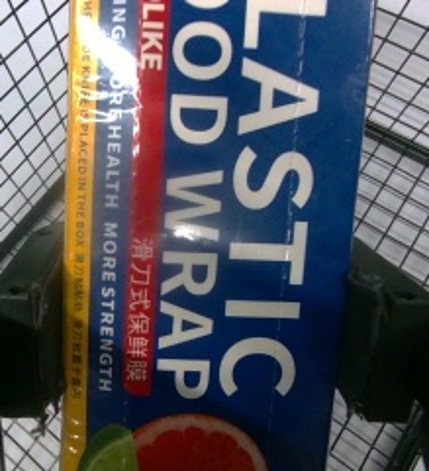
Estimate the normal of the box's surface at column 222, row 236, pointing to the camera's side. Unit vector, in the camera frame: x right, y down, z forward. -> (0.15, 0.09, -0.99)
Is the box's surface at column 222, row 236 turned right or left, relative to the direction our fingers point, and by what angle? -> 1° left
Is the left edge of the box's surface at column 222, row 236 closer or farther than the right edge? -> closer
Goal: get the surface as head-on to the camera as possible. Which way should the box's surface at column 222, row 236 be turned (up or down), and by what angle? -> turn it 5° up
